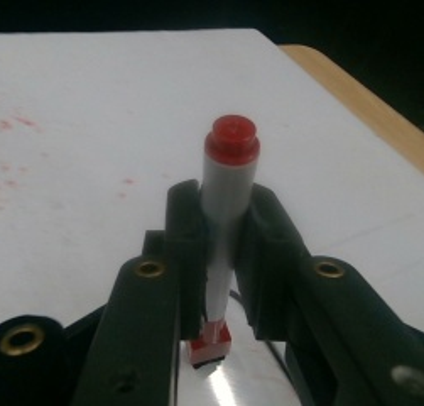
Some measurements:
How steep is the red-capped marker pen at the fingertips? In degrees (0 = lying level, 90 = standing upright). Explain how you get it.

Ends: upper [232, 115]; lower [214, 369]
Axis, lower to upper (right, down, forward): (0.03, -0.78, -0.62)
Up: (0.24, -0.66, -0.71)
Result: 75 degrees

